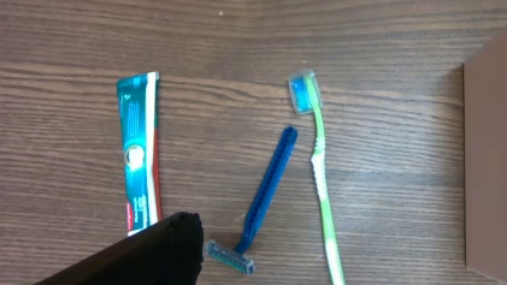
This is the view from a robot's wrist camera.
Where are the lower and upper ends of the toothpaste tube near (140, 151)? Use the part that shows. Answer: (146, 231) and (134, 72)
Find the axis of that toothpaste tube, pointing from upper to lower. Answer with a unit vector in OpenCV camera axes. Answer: [0.16, 0.95, -0.25]
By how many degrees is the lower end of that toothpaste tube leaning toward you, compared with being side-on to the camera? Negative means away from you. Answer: 16
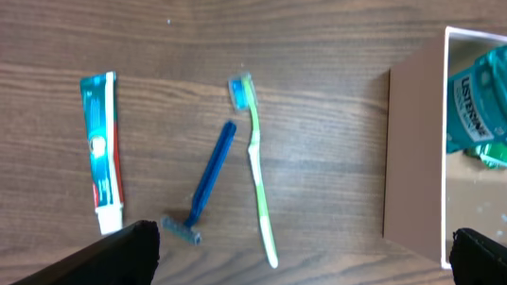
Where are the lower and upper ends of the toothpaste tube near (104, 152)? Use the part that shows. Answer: (111, 232) and (97, 71)
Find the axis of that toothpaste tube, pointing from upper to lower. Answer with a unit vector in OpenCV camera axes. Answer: [0.17, 0.97, -0.15]
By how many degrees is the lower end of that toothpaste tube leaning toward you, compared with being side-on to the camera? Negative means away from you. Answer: 11
